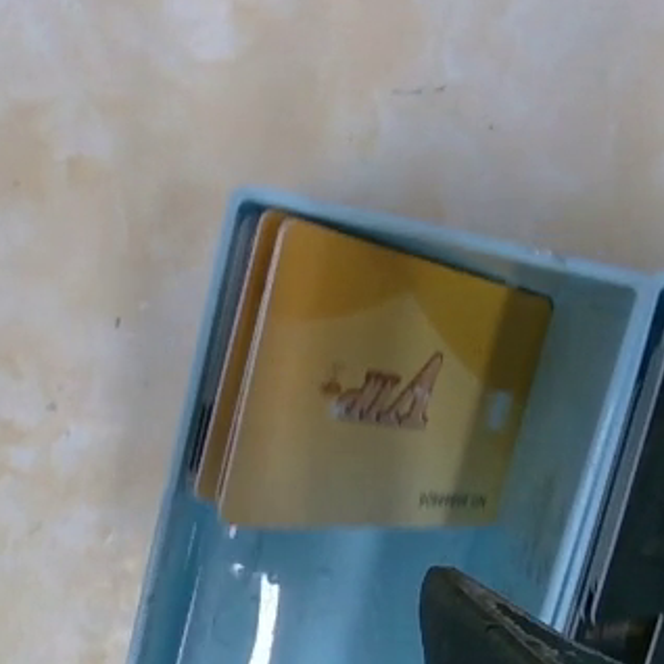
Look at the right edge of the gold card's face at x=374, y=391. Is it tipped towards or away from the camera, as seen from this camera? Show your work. Normal (right, down, forward): x=0.63, y=0.21, z=-0.75
Result: Away from the camera
